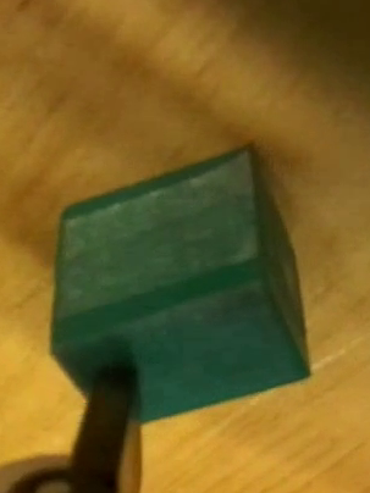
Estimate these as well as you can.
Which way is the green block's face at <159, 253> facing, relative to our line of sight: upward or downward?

up

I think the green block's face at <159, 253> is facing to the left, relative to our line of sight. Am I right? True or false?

true

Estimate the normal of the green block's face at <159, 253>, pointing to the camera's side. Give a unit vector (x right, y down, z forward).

(-0.39, -0.69, -0.61)

